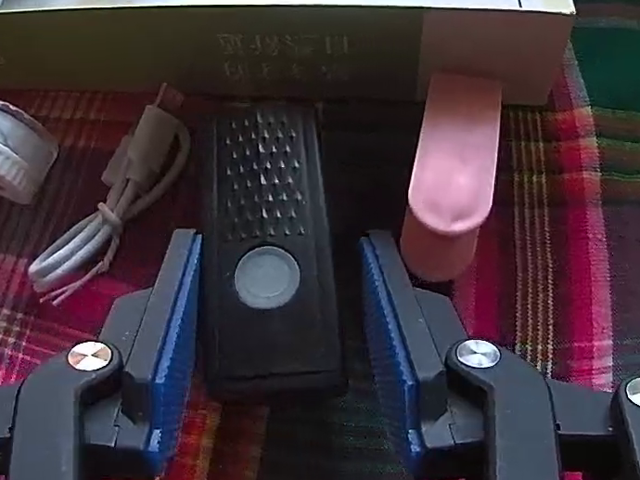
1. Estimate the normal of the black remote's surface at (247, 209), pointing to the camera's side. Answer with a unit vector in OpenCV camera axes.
[-0.05, -0.38, -0.93]
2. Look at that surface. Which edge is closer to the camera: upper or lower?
the lower edge
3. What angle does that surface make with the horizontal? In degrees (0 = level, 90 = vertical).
2°
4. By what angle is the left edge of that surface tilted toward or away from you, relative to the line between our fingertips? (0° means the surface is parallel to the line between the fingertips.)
7° away from me
